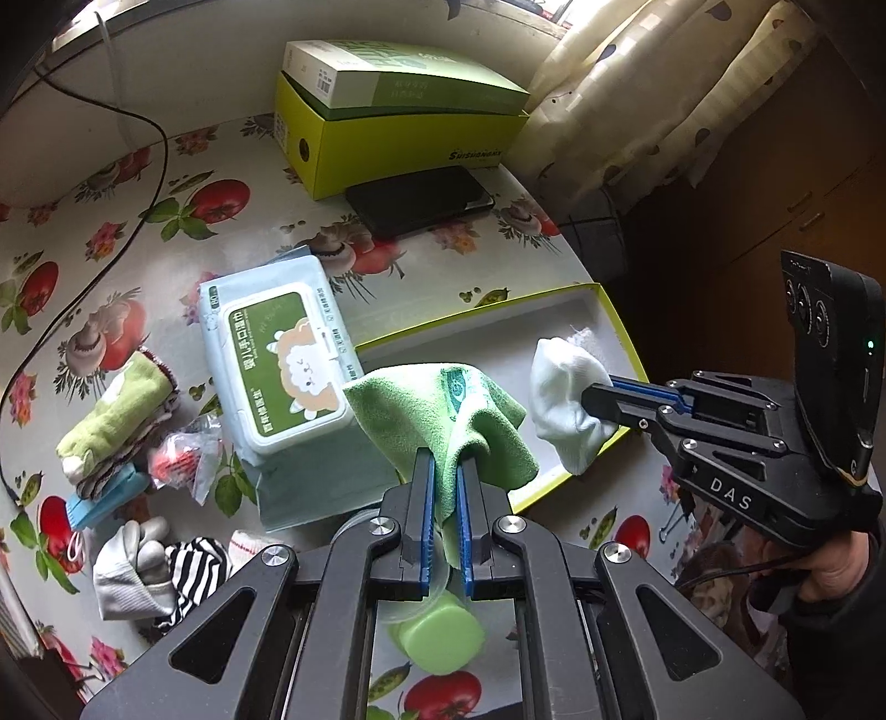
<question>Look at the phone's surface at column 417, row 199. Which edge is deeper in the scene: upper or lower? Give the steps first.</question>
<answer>Normal (right, down, forward): (0.34, -0.34, -0.88)
Result: upper</answer>
